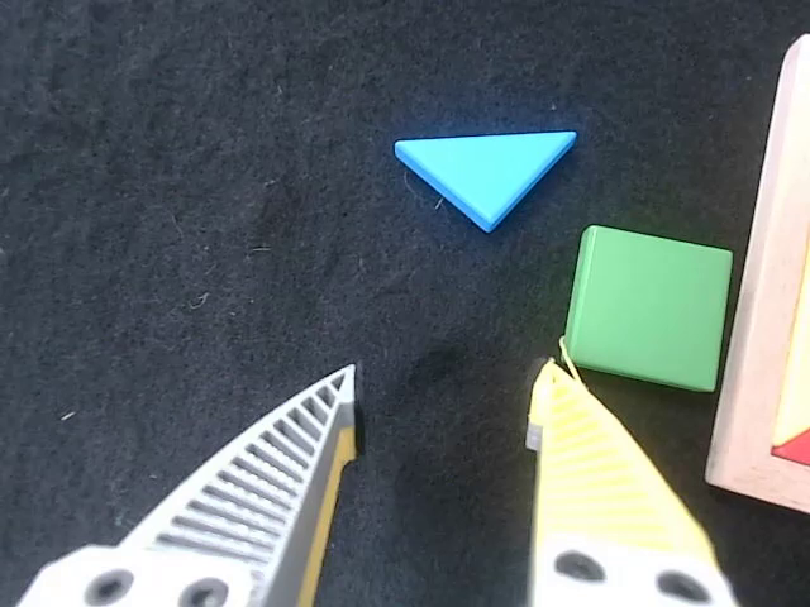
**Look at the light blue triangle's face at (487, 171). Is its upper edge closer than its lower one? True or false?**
False.

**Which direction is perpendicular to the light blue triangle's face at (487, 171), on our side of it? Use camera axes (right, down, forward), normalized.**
[-0.08, -0.20, -0.98]

